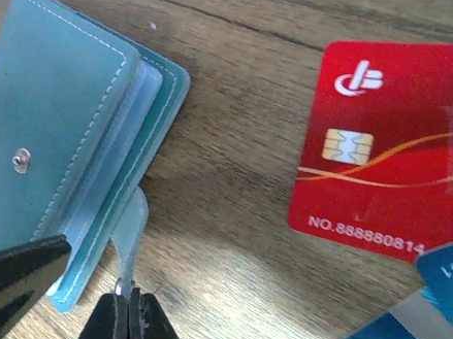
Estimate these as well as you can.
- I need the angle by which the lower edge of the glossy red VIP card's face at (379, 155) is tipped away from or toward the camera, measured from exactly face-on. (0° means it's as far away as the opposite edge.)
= 0°
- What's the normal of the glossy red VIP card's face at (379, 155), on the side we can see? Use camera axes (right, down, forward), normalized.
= (-0.33, 0.03, -0.94)
